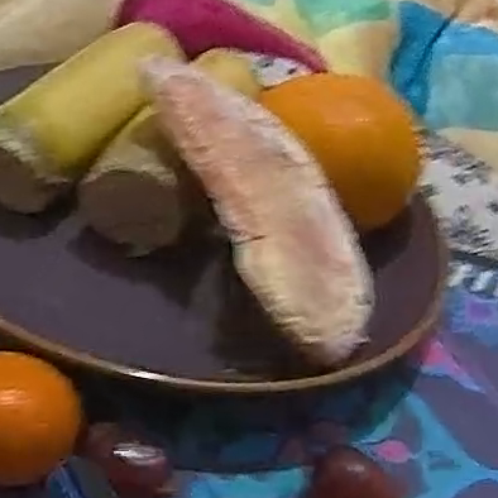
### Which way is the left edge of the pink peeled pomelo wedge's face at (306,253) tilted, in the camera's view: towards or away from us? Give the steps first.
Normal (right, down, forward): (0.51, -0.61, -0.60)
Result: towards us

